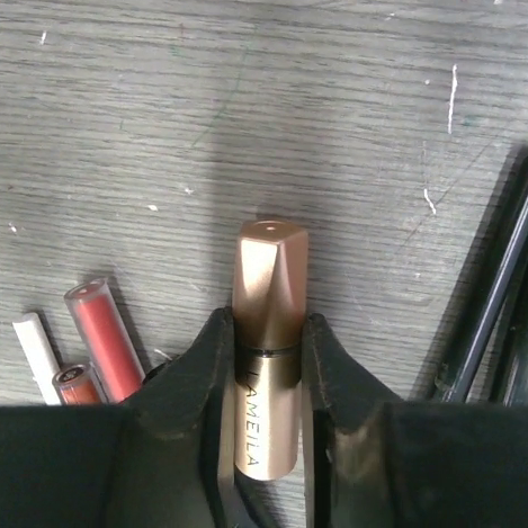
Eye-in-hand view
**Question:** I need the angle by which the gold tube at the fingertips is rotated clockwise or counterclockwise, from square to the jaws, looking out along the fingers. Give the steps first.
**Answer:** Ends: upper (273, 220); lower (266, 480)
Axis, lower to upper (right, down, forward): x=0.02, y=-0.95, z=-0.30
Fingers: x=0.02, y=-0.77, z=0.64
Result: Clockwise by 2°

